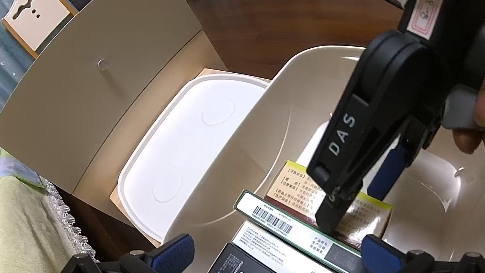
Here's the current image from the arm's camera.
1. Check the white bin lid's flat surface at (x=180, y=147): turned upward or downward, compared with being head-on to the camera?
up
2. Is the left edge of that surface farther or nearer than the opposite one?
farther
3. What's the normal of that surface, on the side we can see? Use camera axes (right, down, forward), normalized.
(-0.38, -0.57, -0.73)
